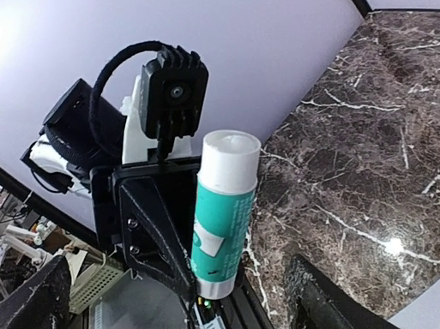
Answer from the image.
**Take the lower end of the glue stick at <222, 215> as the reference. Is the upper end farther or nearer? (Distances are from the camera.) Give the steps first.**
Ends: upper <230, 130>; lower <212, 299>
Axis, lower to upper (right, down, forward): x=0.07, y=-0.90, z=-0.43
Result: nearer

